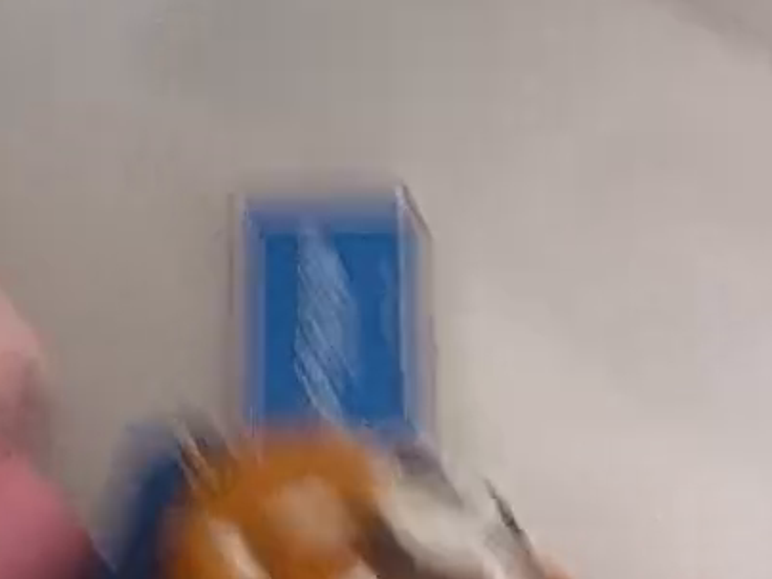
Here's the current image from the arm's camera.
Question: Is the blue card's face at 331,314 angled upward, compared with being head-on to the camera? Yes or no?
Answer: Yes.

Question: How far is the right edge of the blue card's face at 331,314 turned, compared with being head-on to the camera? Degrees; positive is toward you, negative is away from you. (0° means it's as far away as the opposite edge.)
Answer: 2

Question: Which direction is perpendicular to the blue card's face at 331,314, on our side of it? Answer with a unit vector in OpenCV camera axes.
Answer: x=0.01, y=-0.42, z=-0.91

